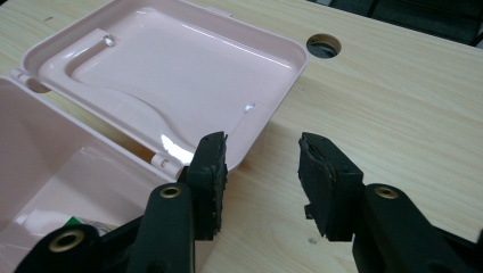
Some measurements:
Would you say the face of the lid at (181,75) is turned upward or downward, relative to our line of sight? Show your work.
Normal (right, down, forward): (0.00, -0.51, -0.86)
Result: up
